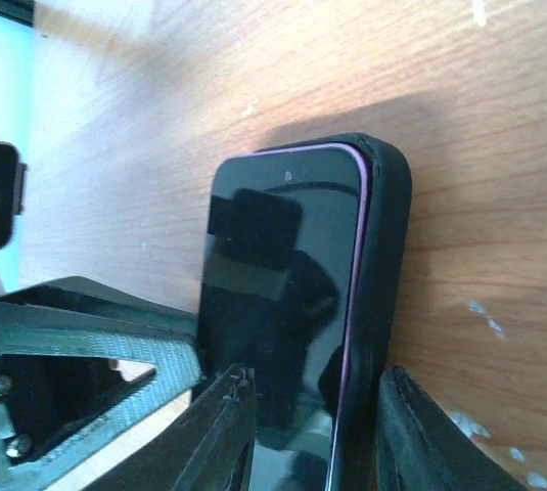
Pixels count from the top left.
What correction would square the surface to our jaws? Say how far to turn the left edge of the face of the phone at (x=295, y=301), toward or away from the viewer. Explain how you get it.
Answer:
Normal (right, down, forward): [-0.80, -0.05, -0.60]
Line between the fingertips: [0.99, -0.01, -0.12]
Result: Turn it toward the viewer by 46°.
